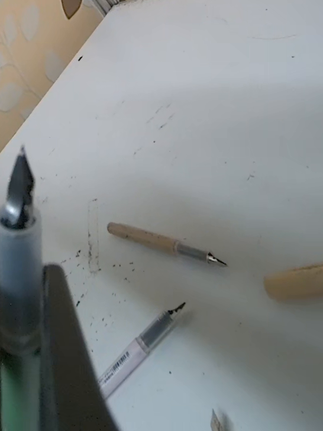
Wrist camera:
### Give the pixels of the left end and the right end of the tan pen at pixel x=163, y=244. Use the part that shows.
x=107, y=226 and x=226, y=263

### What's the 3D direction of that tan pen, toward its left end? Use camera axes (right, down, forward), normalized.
(-0.77, -0.14, 0.63)

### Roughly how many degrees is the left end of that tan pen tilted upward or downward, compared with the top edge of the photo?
Up by 18°.

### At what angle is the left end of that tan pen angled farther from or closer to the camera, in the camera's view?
Farther by 39°.

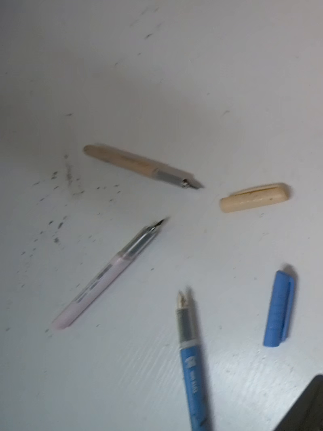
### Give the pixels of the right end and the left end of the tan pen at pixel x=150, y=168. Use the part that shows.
x=202, y=185 and x=84, y=145

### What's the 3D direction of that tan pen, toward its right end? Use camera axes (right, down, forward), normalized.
(0.68, 0.28, -0.68)

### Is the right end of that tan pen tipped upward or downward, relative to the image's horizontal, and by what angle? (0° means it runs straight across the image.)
Down by 19°.

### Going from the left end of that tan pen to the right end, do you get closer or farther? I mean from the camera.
Closer.

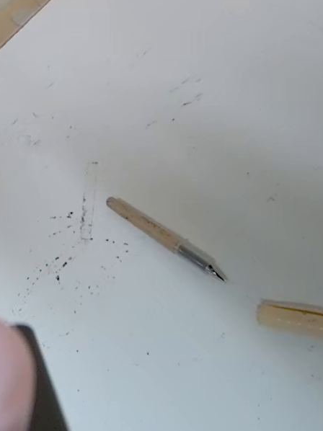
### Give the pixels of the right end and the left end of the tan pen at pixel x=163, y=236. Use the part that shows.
x=227, y=277 and x=107, y=198

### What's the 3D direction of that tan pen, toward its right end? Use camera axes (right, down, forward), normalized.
(0.77, 0.45, -0.46)

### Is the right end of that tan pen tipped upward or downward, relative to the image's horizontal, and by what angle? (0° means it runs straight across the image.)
Down by 33°.

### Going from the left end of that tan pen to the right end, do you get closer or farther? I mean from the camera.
Closer.

